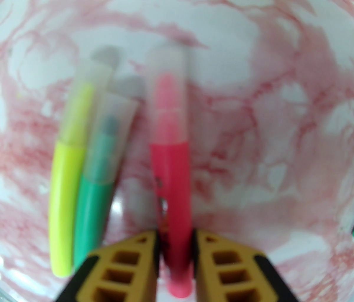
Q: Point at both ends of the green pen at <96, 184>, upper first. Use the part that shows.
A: <121, 96> and <82, 271>
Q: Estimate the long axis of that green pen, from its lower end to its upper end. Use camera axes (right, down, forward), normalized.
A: [0.33, -0.94, -0.12]
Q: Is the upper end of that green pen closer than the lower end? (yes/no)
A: Yes.
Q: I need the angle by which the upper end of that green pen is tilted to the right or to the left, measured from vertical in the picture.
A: 13 degrees right.
